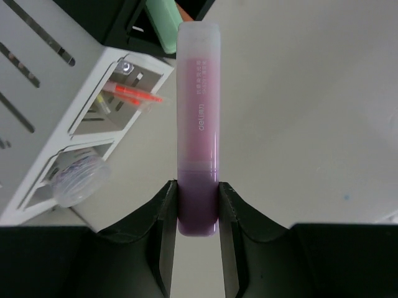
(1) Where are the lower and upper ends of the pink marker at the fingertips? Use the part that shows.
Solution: (x=196, y=235) and (x=199, y=21)
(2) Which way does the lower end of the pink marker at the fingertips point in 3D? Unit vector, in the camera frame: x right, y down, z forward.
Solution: [-0.01, 1.00, 0.07]
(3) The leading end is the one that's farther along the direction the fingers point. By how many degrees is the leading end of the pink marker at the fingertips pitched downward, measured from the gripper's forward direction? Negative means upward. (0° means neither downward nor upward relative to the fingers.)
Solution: -45
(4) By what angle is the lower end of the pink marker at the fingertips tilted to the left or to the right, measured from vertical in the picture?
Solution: left by 1°
